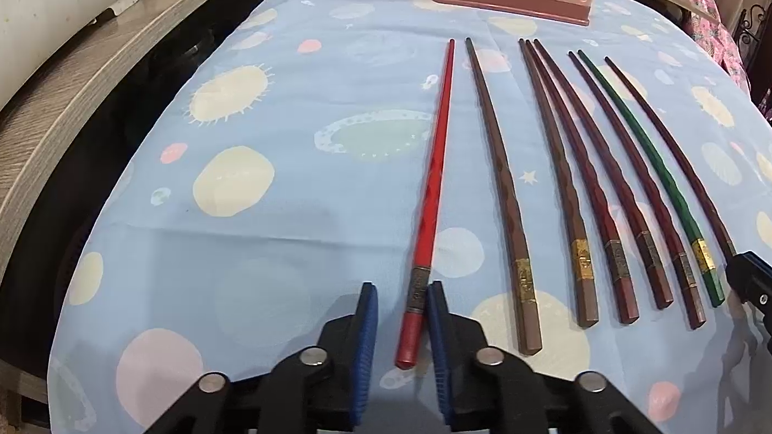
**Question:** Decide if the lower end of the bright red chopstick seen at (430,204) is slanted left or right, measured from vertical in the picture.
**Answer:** left

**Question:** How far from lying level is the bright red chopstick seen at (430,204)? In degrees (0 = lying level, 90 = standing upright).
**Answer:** 1°

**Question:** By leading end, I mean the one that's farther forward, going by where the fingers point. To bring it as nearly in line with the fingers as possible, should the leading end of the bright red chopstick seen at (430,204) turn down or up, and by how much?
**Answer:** turn it 37° down

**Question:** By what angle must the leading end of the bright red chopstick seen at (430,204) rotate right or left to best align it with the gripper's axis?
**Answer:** turn it 12° left

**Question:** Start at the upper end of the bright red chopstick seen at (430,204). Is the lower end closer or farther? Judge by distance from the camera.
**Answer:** closer

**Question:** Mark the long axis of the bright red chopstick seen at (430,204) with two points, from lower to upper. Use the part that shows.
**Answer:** (404,369) and (451,39)

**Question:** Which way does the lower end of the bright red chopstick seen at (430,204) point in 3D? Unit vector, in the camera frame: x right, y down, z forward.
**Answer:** [-0.19, 0.80, -0.56]

